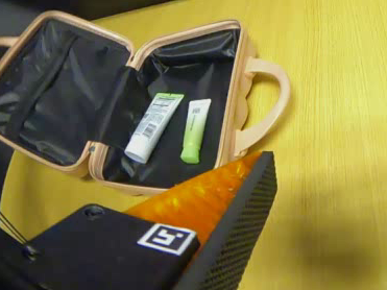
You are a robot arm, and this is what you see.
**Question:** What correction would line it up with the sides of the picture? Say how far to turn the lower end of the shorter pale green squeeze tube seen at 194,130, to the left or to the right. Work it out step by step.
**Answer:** Ends: lower 189,164; upper 200,97
Result: Turn it right by 10°.

